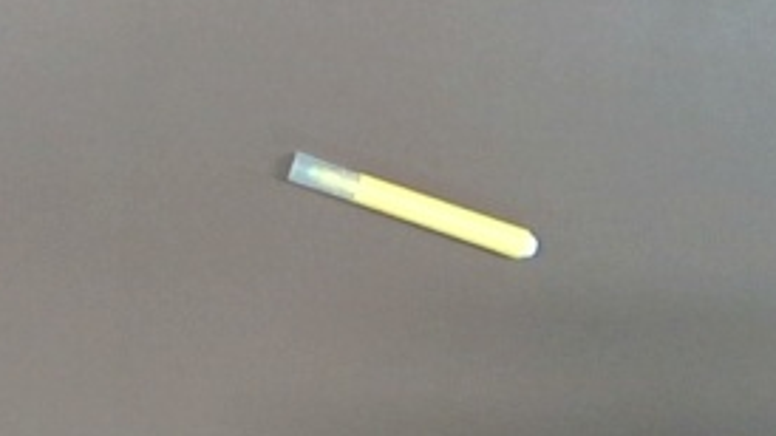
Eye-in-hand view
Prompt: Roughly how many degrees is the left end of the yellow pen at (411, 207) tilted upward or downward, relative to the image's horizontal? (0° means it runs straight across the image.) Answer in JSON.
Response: {"direction": "up", "degrees": 19}

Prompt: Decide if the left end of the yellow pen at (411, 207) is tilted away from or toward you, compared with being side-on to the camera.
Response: toward

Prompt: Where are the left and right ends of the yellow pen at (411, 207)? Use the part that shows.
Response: (291, 165) and (536, 250)

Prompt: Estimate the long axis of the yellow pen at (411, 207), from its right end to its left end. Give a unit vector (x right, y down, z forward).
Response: (-0.93, -0.32, -0.20)

